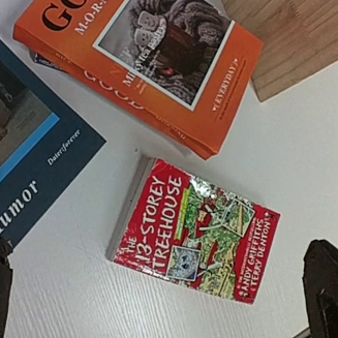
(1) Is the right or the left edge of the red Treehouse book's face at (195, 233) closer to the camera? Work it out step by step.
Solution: Normal (right, down, forward): (0.39, -0.11, -0.91)
Result: Left.
